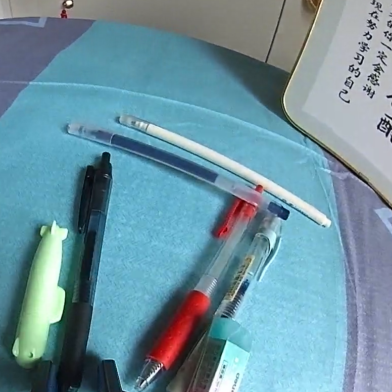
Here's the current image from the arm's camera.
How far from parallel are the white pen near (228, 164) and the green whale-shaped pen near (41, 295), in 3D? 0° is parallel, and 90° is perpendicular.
67°
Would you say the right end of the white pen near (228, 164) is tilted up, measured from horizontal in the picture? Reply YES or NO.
NO
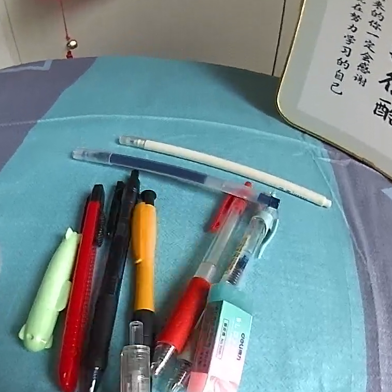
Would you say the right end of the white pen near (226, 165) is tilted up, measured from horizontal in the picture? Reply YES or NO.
NO
